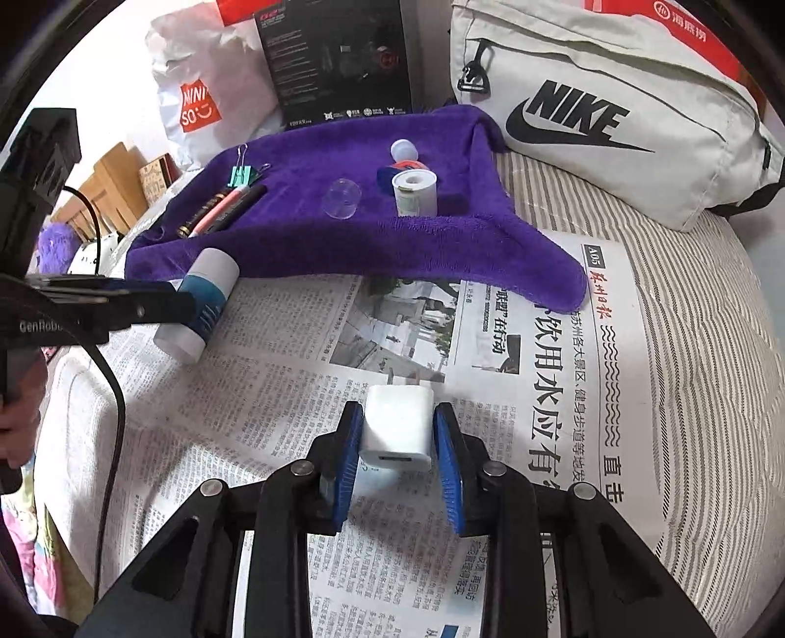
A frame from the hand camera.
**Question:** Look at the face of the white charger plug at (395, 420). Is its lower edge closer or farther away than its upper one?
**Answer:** closer

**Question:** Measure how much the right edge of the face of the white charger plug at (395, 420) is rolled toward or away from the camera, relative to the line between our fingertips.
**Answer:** toward the camera by 7°

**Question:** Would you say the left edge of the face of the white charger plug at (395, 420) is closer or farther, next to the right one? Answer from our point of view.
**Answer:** farther

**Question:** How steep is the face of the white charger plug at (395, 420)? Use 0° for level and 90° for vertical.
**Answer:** 1°

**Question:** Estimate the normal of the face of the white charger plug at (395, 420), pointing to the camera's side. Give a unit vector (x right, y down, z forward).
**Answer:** (-0.14, -0.60, -0.78)

